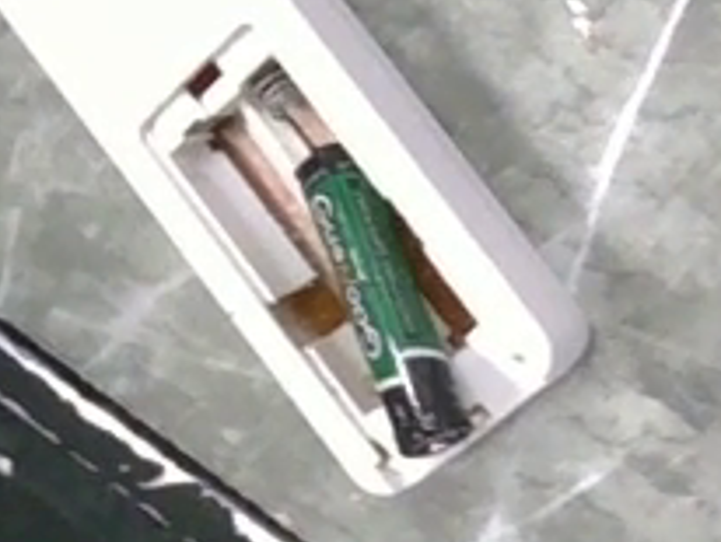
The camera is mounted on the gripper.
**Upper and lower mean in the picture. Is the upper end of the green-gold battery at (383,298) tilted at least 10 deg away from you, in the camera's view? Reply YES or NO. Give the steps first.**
Ends: upper (324,145); lower (441,449)
Axis, lower to upper (right, down, forward): [-0.34, -0.88, 0.34]
Result: YES

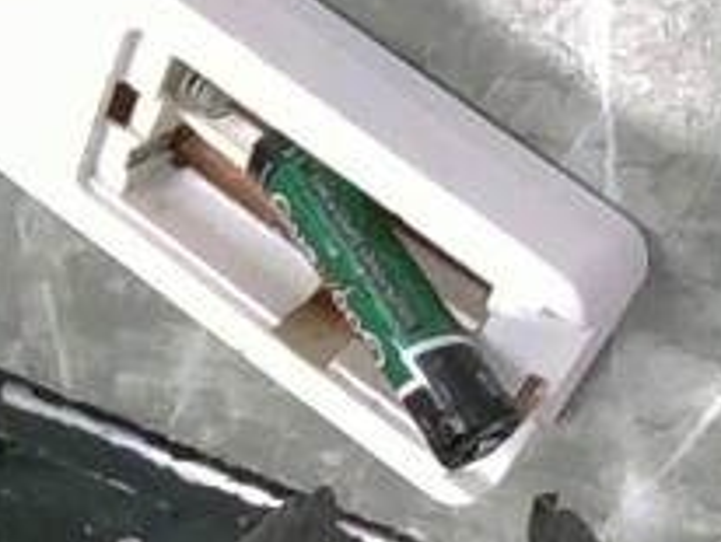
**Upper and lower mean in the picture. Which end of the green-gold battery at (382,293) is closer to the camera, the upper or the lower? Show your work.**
Ends: lower (490,451); upper (272,132)
Axis, upper to lower (right, down, forward): [0.53, 0.78, -0.35]
Result: lower

